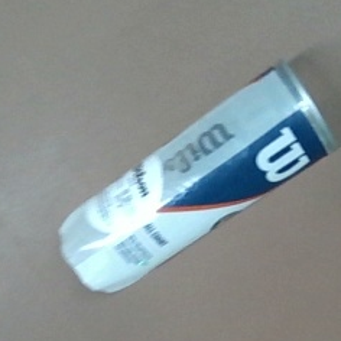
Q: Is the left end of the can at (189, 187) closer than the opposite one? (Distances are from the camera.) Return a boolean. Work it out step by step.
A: Ends: left (74, 272); right (311, 97)
Axis, right to left (right, down, forward): [-0.79, 0.59, 0.18]
Result: false
